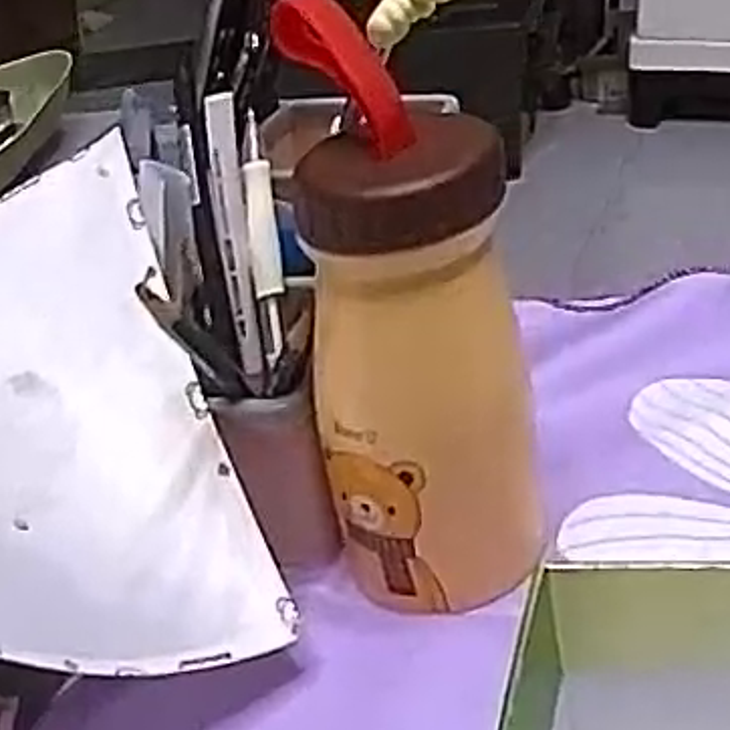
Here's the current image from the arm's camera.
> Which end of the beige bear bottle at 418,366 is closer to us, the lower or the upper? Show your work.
Ends: lower 456,612; upper 399,118
Axis, upper to lower (right, down, forward): (0.15, 0.89, 0.42)
Result: upper
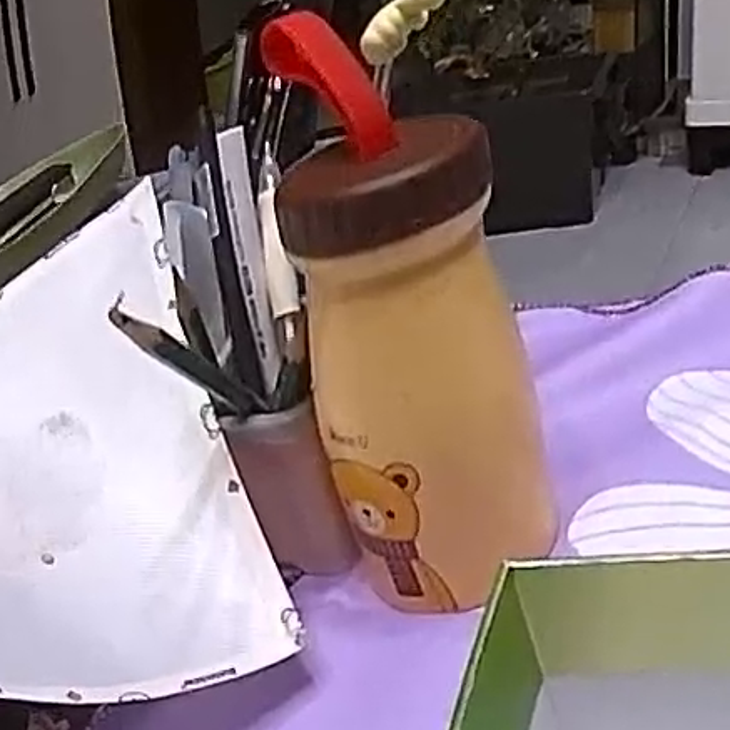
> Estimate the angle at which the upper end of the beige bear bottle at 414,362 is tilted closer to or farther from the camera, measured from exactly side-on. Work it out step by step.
Ends: upper 378,113; lower 475,608
Axis, lower to upper (right, down, forward): (-0.25, -0.90, -0.36)
Result: closer by 23°
